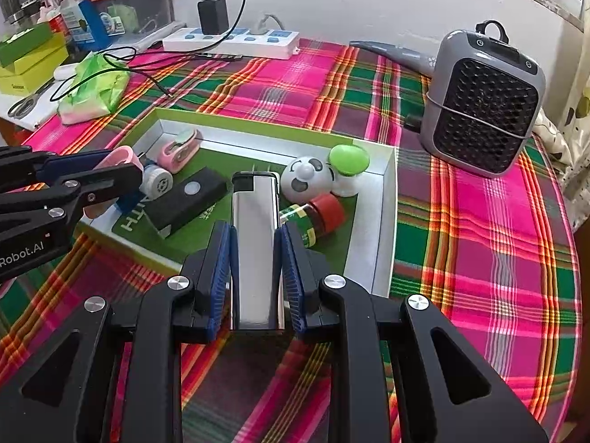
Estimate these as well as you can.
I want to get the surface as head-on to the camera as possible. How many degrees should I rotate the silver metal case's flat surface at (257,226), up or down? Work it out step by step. Normal (right, down, forward): x=0.16, y=-0.44, z=-0.88
Result: turn it 25 degrees down
